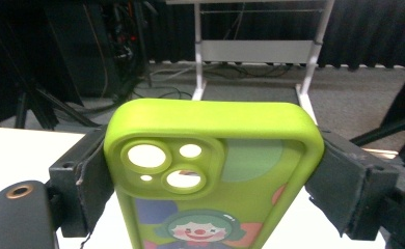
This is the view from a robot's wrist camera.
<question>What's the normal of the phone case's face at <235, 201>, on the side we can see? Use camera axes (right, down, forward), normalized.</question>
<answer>x=0.08, y=0.60, z=-0.80</answer>
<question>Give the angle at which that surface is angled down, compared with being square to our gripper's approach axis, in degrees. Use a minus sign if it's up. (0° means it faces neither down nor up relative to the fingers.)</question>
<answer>19</answer>
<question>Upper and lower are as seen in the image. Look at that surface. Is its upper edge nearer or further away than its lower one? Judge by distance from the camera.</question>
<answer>nearer</answer>
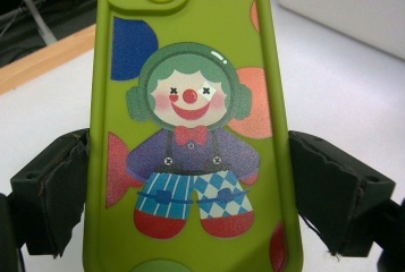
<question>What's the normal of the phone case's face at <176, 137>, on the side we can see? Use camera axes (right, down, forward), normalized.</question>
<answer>x=0.16, y=-0.22, z=-0.96</answer>
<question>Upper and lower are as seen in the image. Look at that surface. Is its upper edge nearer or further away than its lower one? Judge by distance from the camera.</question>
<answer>further away</answer>
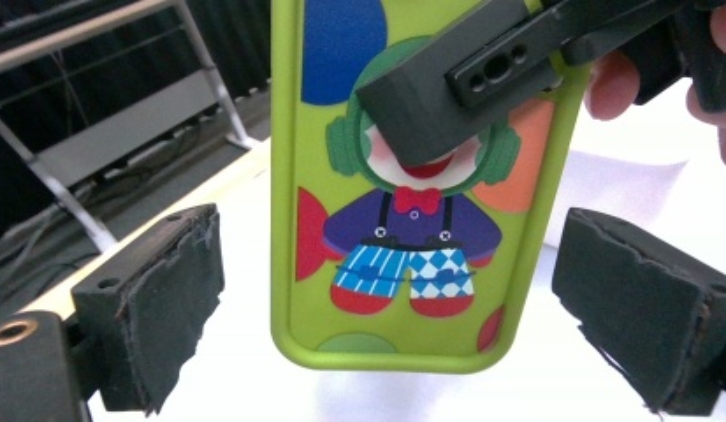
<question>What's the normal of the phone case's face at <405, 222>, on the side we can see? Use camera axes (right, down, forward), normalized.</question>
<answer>x=0.03, y=0.36, z=-0.93</answer>
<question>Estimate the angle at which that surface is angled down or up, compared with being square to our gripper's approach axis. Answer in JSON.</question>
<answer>{"direction": "down", "degrees": 4}</answer>
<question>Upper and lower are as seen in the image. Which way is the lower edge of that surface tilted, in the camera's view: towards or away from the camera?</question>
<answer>away</answer>
